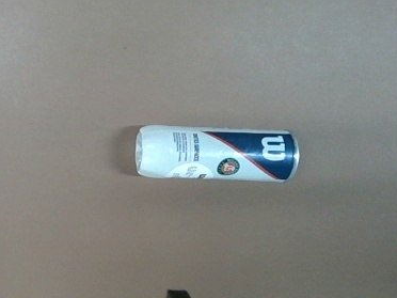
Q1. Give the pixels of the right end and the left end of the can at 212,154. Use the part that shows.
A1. 299,156 and 135,152

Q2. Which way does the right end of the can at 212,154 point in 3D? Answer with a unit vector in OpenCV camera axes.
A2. (0.96, 0.02, 0.28)

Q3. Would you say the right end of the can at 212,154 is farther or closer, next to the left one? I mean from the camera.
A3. Farther.

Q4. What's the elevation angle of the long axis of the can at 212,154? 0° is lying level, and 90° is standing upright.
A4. 0 degrees.

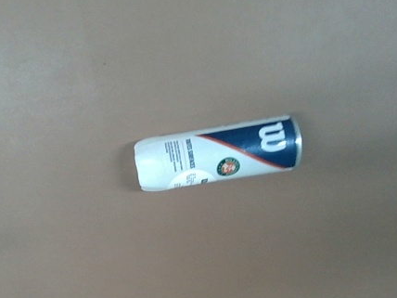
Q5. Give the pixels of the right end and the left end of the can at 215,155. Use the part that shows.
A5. 301,142 and 136,168

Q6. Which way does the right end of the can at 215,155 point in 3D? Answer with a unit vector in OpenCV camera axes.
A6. (0.98, -0.15, 0.10)

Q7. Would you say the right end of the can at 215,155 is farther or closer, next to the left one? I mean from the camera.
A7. Farther.

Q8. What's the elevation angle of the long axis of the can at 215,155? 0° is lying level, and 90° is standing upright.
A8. 1 degree.

